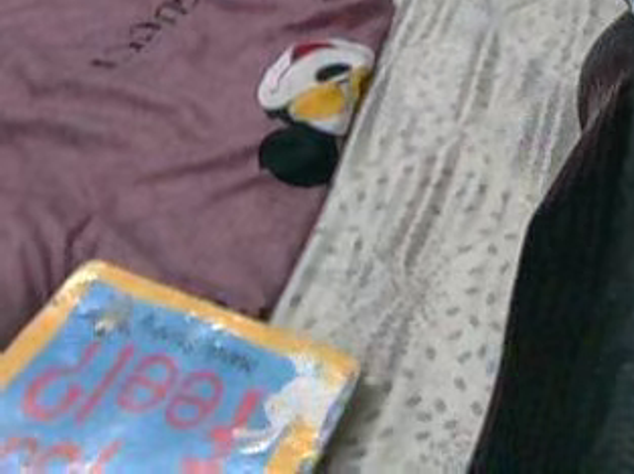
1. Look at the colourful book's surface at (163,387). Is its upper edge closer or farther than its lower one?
Farther
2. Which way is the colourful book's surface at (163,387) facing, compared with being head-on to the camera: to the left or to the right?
Left
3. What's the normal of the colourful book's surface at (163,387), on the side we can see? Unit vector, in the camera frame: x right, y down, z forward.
[-0.10, -0.47, -0.88]
